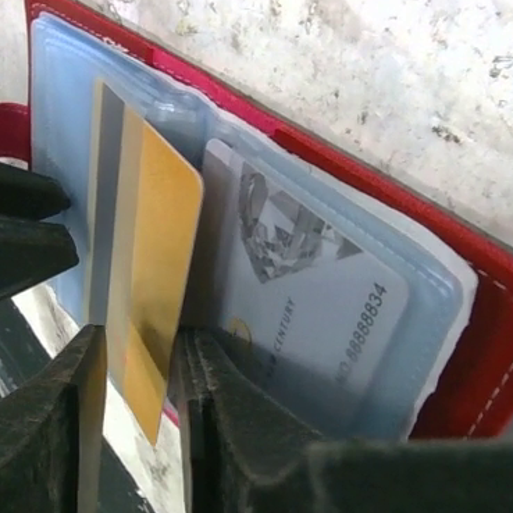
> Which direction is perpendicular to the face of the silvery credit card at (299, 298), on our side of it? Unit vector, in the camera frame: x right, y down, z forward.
x=-0.74, y=0.21, z=-0.63
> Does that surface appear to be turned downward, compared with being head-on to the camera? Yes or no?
yes
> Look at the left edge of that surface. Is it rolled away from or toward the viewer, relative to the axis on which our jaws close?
away
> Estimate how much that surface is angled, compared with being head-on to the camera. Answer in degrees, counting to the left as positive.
46
